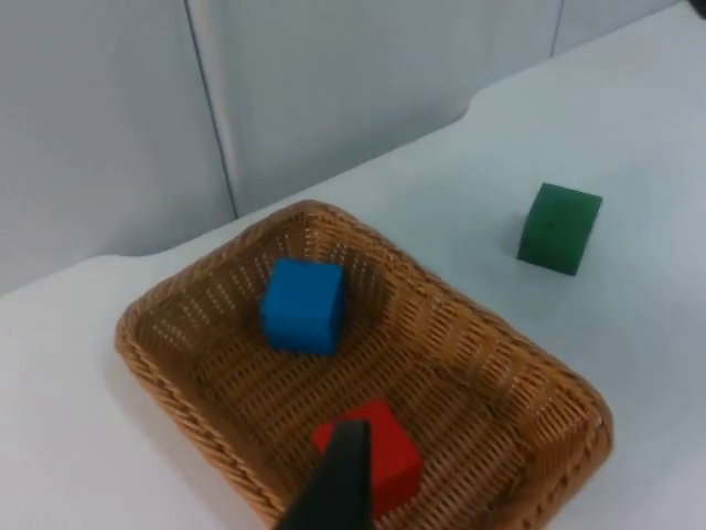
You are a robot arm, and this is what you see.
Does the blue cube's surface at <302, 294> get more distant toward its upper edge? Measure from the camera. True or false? True.
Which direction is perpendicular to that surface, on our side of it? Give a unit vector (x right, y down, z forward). (-0.05, -0.64, -0.76)
